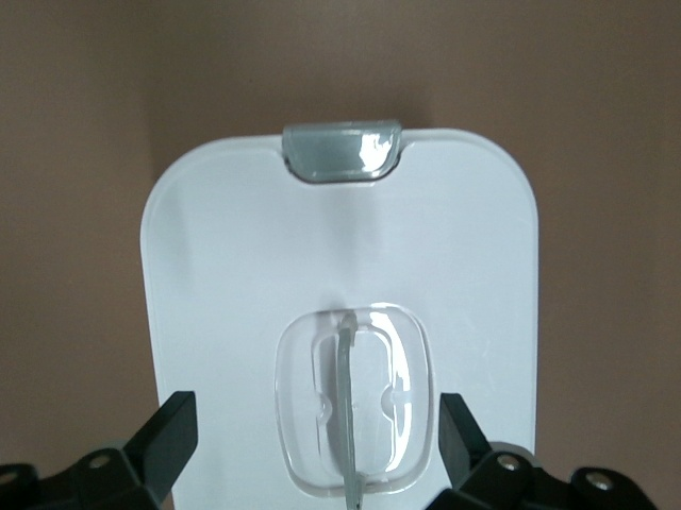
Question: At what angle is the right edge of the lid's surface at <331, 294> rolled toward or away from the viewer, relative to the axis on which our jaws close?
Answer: 4° away from the viewer

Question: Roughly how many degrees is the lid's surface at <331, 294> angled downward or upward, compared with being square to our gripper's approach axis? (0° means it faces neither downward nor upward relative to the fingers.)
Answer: 5° downward

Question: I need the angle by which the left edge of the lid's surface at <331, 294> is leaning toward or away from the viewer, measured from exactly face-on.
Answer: 3° toward the viewer

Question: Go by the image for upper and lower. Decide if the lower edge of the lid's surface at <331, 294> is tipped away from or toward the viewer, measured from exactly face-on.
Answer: away from the viewer

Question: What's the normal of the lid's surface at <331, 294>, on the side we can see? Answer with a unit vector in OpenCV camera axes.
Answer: (0.07, 0.16, -0.99)

